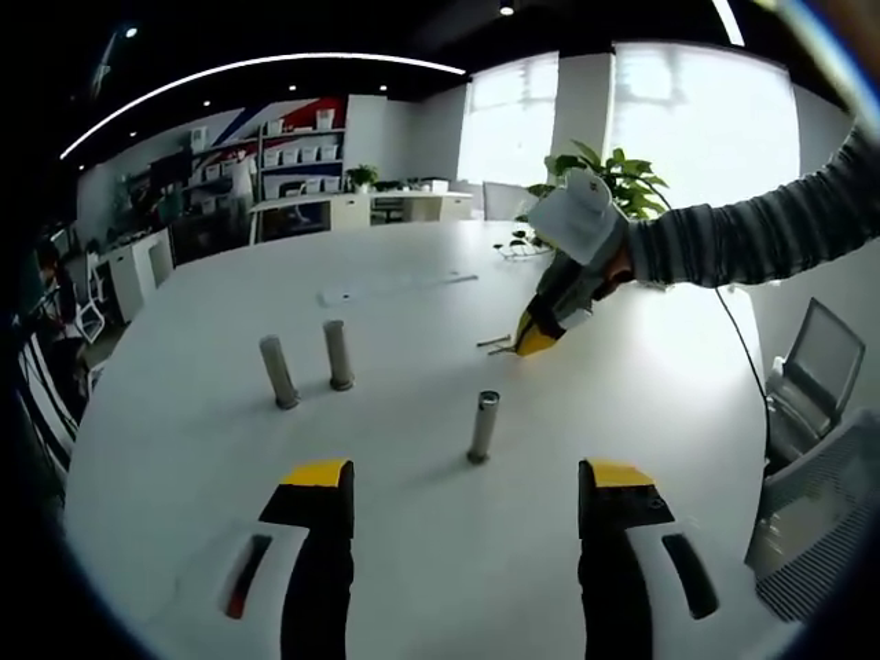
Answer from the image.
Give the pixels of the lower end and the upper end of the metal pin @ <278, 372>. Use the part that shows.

<291, 407> and <267, 336>

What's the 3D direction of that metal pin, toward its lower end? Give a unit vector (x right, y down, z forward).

(-0.02, 0.88, 0.48)

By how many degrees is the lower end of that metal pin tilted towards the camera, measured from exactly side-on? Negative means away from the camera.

-32

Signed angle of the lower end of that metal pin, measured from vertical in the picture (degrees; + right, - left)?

19

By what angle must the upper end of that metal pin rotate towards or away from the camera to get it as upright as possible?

turn it 3 degrees towards the camera

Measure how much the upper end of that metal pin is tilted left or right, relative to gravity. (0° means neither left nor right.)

1 degree left

